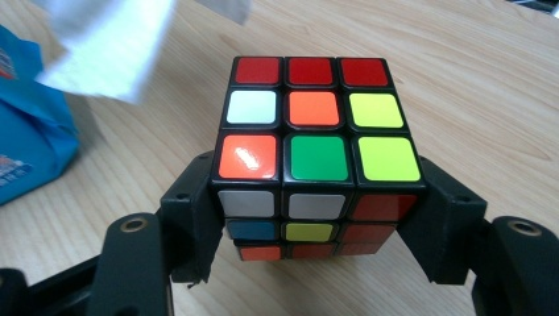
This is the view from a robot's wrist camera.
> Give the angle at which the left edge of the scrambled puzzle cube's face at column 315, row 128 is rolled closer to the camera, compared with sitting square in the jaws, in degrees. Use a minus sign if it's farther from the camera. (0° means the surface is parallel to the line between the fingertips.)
0
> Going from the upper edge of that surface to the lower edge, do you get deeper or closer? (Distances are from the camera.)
closer
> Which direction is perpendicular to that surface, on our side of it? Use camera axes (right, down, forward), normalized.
x=0.02, y=-0.53, z=-0.85
